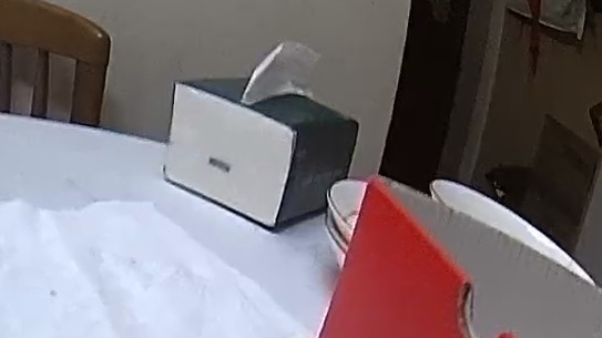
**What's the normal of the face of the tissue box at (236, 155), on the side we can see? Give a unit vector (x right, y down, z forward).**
[-0.35, 0.13, -0.93]

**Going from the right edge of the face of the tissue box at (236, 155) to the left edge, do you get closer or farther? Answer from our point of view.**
Farther.

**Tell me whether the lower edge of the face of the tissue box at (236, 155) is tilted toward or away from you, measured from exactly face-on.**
Away from me.

